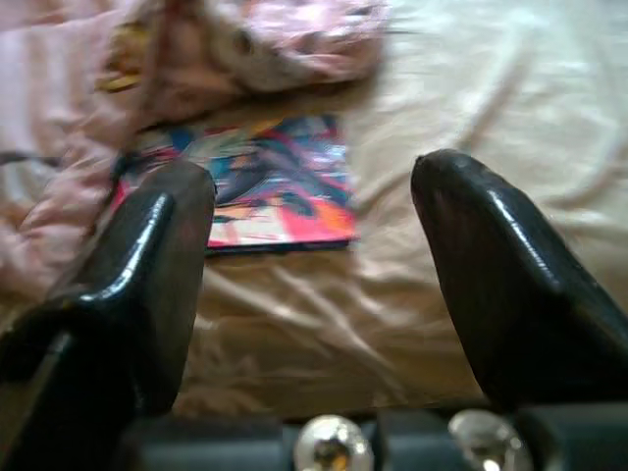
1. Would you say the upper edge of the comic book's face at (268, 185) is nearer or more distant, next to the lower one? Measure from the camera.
more distant
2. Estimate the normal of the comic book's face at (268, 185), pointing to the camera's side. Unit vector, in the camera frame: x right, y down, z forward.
[0.05, -0.50, -0.87]
